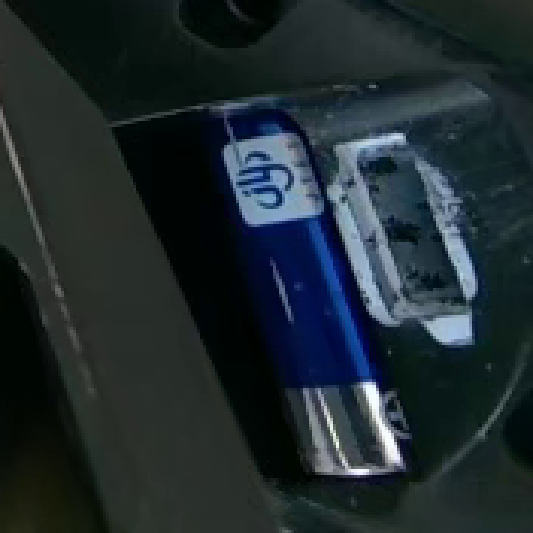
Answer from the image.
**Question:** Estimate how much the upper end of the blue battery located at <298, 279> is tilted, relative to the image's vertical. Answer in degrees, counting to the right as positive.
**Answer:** -18

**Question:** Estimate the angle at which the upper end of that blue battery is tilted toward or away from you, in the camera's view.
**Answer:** Toward by 9°.

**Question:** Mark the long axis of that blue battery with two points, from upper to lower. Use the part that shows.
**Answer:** <243, 105> and <362, 477>

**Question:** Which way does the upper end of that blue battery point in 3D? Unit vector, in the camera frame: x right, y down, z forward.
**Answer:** (-0.21, -0.97, -0.14)

